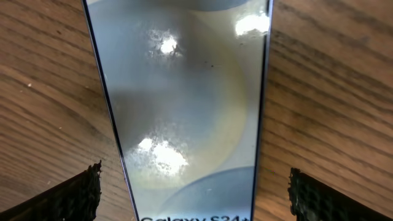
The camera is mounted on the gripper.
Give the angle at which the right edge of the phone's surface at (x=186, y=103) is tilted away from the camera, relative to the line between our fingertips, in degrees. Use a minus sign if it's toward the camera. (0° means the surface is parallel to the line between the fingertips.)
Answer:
2
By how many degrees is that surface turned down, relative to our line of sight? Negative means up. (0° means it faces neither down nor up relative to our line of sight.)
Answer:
20
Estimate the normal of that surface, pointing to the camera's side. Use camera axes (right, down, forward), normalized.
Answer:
(0.02, 0.37, -0.93)
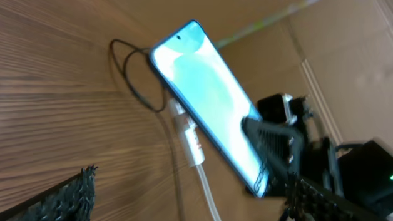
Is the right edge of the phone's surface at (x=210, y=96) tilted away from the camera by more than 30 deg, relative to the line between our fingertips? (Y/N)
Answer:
Y
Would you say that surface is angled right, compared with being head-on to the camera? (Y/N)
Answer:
Y
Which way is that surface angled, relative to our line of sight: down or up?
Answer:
up
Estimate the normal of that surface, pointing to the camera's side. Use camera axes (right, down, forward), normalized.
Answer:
(0.65, -0.23, -0.73)
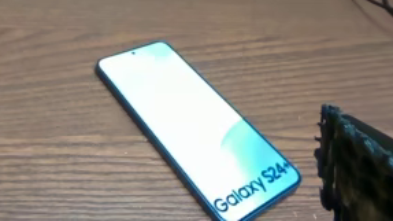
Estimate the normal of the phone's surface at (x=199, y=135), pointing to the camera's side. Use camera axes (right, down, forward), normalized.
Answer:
(0.26, -0.68, -0.69)
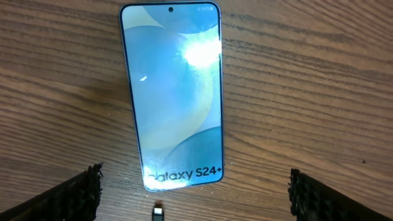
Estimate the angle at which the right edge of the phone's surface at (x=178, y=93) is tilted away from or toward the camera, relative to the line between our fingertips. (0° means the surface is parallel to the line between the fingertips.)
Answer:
away by 9 deg
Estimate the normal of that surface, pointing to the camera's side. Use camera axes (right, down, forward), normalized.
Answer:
(0.14, 0.26, -0.96)
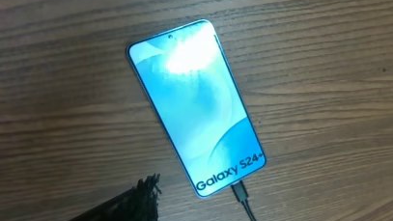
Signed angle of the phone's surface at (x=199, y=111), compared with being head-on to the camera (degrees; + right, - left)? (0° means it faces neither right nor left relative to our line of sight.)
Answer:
5
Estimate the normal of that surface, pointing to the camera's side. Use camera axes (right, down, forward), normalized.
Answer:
(0.08, 0.18, -0.98)
